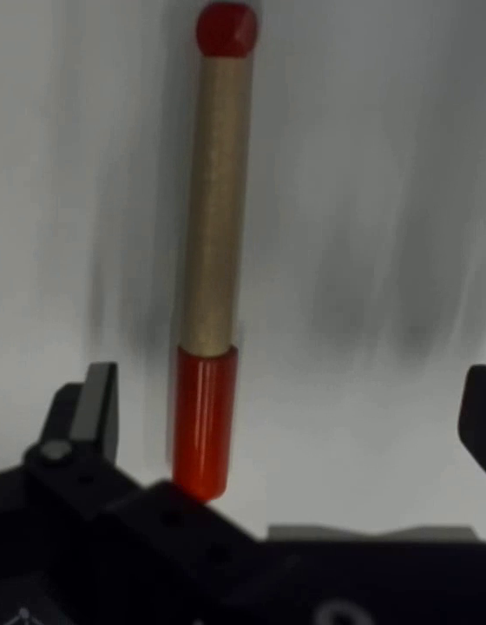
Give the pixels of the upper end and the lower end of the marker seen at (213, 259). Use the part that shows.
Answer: (231, 2) and (196, 499)
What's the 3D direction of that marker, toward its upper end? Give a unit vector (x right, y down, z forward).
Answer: x=0.08, y=-0.94, z=-0.32
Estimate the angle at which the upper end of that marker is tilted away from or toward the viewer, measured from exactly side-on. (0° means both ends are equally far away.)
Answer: 16° toward
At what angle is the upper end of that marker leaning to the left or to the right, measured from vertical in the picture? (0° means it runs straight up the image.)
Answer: 4° right
